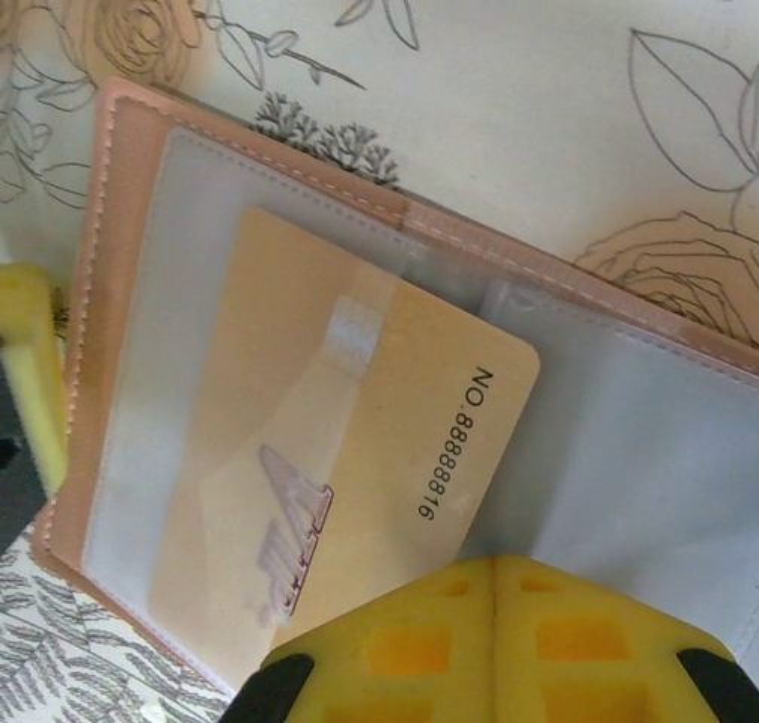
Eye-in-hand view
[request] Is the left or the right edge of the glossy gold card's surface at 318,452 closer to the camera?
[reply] The right edge.
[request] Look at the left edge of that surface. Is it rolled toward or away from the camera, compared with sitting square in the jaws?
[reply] Away from the camera.
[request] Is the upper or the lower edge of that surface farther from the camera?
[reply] The lower edge.
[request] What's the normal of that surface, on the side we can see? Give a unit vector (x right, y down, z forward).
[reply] (-0.48, 0.17, -0.86)
